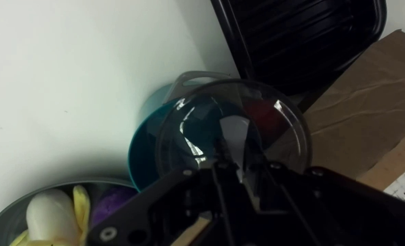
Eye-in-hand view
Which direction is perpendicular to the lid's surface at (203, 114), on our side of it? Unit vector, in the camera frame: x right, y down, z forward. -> x=0.02, y=0.14, z=-0.99
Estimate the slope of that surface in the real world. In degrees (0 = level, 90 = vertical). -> 15°
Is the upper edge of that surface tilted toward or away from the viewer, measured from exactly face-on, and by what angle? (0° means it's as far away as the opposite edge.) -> Toward the viewer by 6°
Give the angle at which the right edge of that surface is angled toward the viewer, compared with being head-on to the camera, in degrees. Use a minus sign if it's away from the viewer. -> -1
